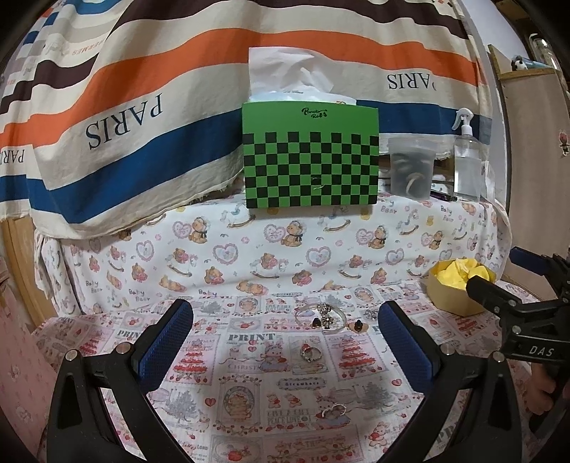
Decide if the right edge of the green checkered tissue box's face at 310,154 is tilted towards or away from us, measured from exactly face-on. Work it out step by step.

Normal (right, down, forward): (0.09, 0.34, -0.94)
Result: away

